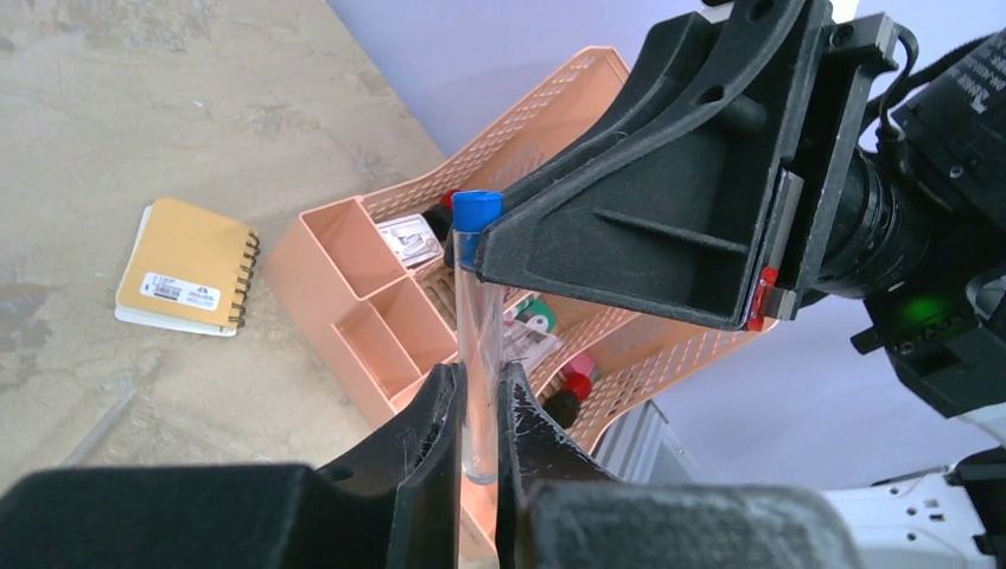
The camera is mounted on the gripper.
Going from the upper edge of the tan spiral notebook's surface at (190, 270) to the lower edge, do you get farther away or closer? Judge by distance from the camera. Closer
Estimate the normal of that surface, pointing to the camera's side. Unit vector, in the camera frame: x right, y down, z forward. (0.60, -0.50, -0.62)
